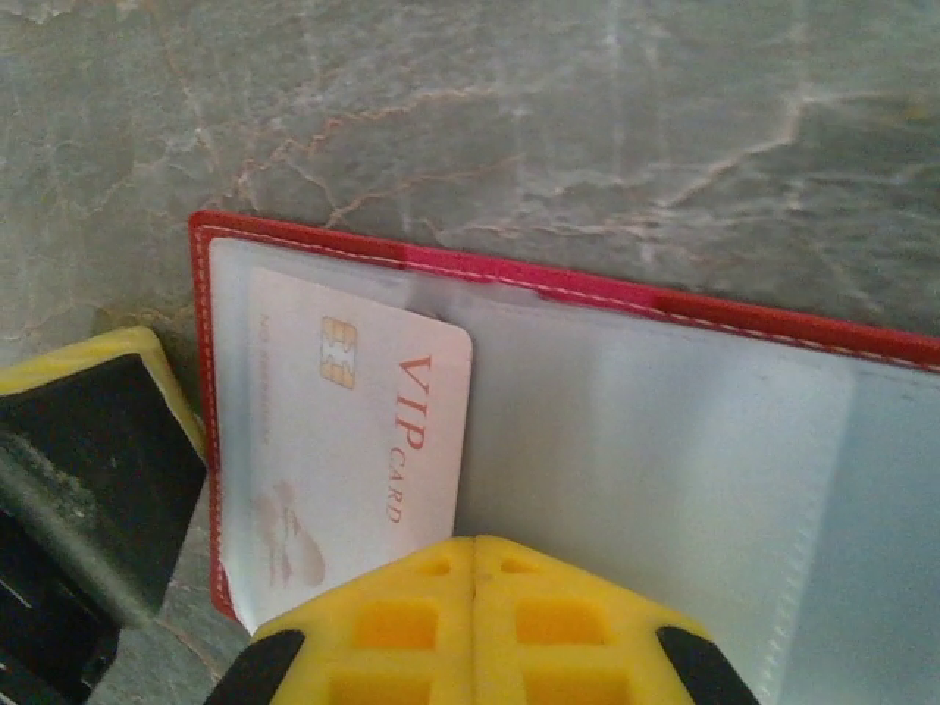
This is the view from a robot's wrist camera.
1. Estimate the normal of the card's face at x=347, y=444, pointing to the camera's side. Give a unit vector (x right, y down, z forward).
(-0.55, 0.18, -0.82)
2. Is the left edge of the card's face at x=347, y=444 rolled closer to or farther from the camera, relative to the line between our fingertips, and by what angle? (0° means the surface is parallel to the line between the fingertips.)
32 degrees farther.
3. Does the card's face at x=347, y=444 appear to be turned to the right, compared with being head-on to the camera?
No.
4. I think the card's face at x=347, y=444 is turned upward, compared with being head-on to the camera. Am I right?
No.
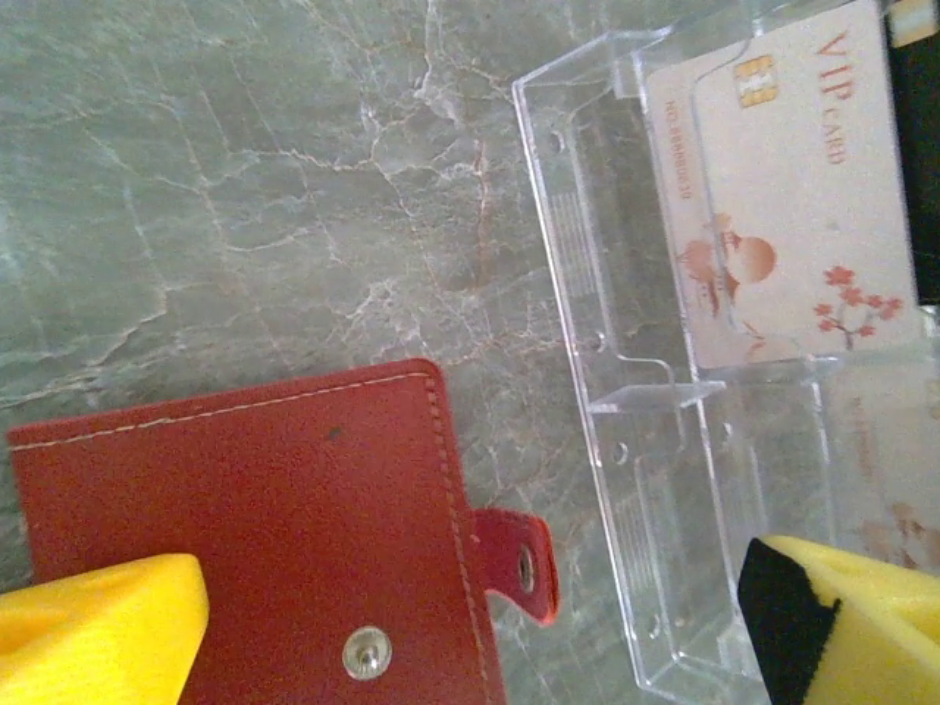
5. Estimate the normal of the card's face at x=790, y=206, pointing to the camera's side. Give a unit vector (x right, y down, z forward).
(-0.44, 0.23, -0.87)
